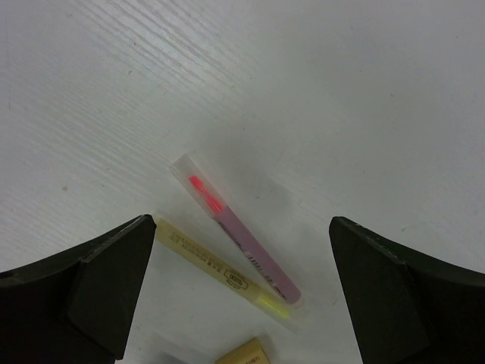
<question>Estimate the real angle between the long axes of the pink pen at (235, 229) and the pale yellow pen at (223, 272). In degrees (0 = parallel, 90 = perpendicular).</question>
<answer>13°.</answer>
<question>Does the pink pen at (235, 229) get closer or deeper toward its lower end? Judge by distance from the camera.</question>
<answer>Deeper.</answer>
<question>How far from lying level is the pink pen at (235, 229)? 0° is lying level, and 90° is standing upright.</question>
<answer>1°.</answer>
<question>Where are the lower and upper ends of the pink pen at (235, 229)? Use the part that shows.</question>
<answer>(297, 303) and (177, 160)</answer>
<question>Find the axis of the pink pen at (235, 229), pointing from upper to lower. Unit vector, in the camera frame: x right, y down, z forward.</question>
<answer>(0.62, 0.76, 0.16)</answer>
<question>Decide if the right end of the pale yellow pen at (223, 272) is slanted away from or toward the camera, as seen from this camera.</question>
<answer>Away.</answer>
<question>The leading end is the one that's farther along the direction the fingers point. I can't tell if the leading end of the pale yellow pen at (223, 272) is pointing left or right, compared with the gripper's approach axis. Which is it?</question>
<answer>Left.</answer>
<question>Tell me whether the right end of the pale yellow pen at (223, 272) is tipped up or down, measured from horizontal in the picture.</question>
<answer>Down.</answer>
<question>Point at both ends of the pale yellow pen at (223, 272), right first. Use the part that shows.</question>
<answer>(298, 324) and (152, 223)</answer>
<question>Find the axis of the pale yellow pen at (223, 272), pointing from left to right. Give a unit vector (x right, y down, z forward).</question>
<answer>(0.78, 0.60, 0.19)</answer>
